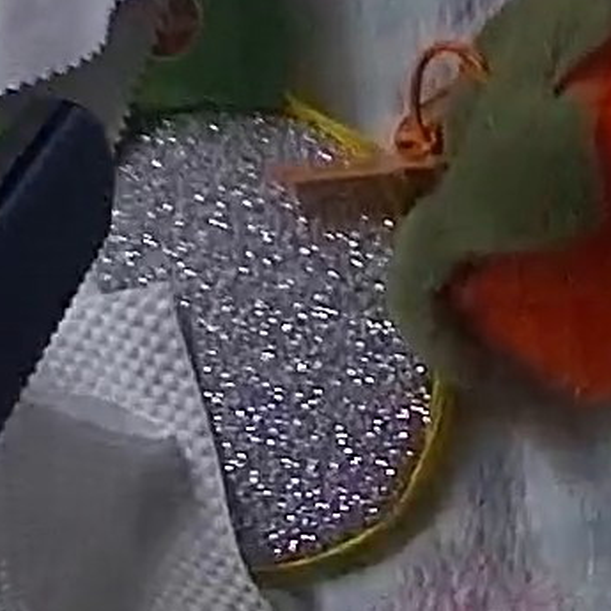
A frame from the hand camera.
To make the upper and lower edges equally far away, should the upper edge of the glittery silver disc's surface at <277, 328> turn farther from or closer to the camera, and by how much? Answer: Turn it farther from the camera by 2°.
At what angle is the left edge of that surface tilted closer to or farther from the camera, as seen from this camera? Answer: Farther by 30°.
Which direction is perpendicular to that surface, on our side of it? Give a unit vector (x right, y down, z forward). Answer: (-0.47, 0.01, -0.88)
